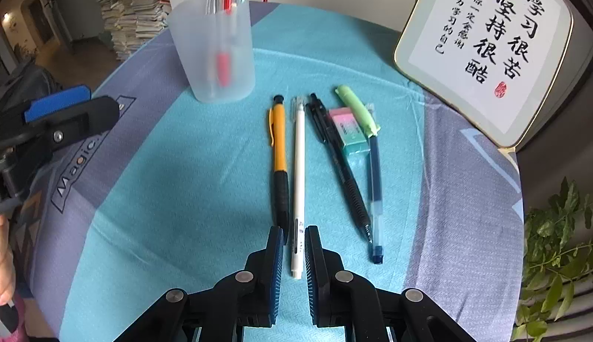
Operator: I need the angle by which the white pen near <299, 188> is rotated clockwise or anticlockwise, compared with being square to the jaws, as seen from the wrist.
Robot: Clockwise by 2 degrees
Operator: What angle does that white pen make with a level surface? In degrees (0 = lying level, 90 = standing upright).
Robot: 0 degrees
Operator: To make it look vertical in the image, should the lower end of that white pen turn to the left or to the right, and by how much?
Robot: Turn it right by 1 degree
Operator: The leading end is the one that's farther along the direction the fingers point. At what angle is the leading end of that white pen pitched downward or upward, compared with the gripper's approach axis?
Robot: Up by 47 degrees
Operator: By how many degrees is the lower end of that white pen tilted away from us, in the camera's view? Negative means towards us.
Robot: -29
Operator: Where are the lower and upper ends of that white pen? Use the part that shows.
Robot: <297, 279> and <300, 97>
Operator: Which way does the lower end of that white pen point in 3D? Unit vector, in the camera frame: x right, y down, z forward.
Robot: [-0.02, 0.88, -0.48]
